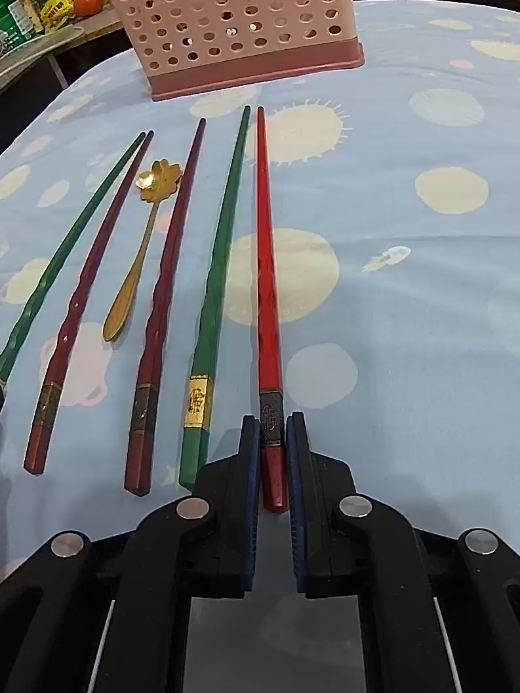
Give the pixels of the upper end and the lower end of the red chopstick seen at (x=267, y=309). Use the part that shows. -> (x=260, y=107) and (x=275, y=513)
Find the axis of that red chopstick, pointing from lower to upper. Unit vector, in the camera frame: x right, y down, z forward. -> [-0.02, -0.85, 0.52]
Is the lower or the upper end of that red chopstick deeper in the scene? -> The upper end.
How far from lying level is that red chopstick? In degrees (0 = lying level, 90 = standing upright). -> 1°.
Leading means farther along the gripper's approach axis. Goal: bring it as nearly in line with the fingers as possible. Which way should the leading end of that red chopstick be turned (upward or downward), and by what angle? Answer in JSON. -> {"turn": "down", "degrees": 41}
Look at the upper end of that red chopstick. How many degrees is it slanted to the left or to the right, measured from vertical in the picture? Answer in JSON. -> {"direction": "left", "degrees": 2}
